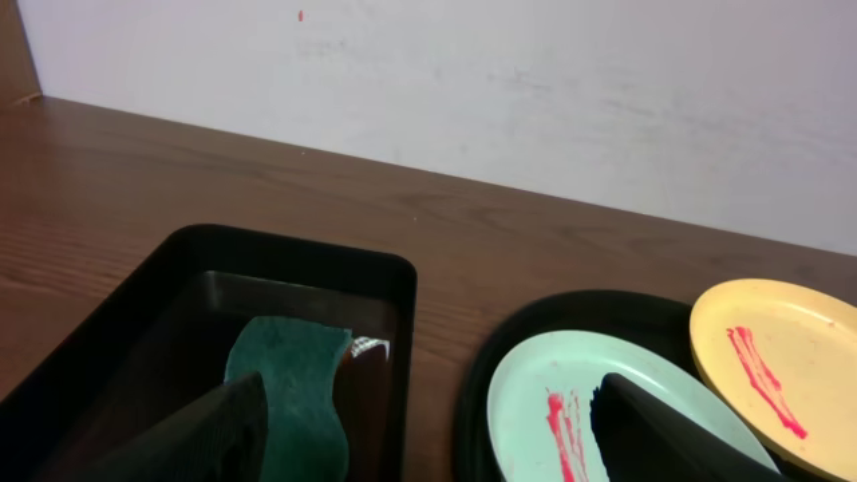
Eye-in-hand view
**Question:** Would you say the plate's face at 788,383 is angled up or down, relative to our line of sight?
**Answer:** Up.

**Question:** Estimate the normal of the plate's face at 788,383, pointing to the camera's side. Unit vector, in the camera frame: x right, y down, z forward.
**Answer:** x=0.05, y=-0.73, z=-0.68

